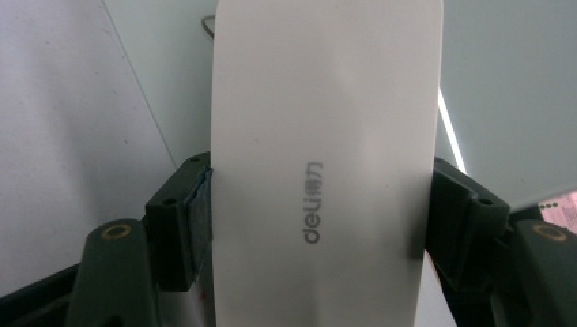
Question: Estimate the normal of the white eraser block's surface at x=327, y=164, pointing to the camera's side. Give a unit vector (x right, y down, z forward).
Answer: x=-0.07, y=0.07, z=-1.00

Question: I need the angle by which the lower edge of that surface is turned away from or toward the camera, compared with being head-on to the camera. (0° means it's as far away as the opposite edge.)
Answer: 4 degrees away from the camera

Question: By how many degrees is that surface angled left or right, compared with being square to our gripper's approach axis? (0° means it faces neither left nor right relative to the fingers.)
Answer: 5 degrees left

